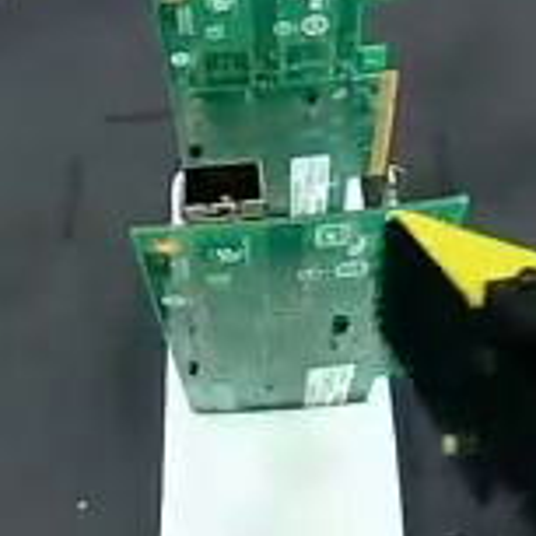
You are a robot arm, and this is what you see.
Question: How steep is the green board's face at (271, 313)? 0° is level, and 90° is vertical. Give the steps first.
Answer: Normal (right, down, forward): x=0.08, y=0.88, z=-0.47
Up: x=-0.03, y=-0.46, z=-0.89
Result: 89°

